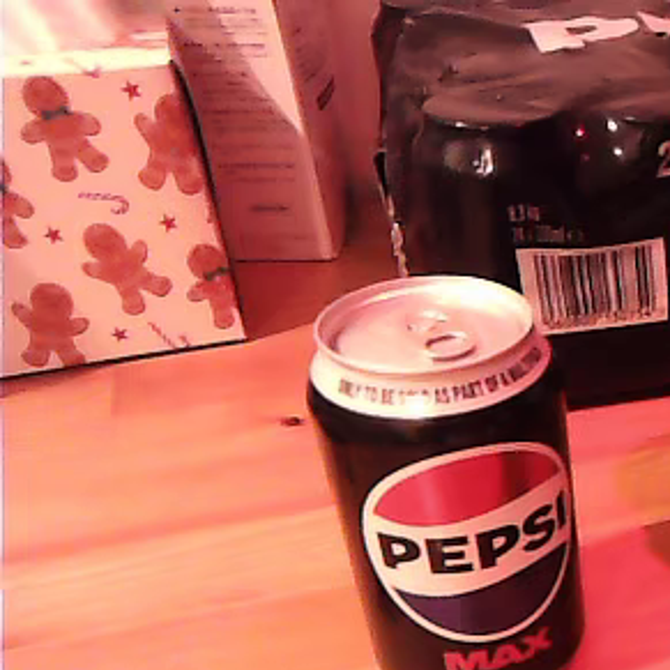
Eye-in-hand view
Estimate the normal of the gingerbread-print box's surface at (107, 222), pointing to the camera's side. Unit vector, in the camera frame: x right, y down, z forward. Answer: (0.13, 0.41, -0.90)
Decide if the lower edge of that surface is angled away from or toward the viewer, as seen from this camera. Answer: away
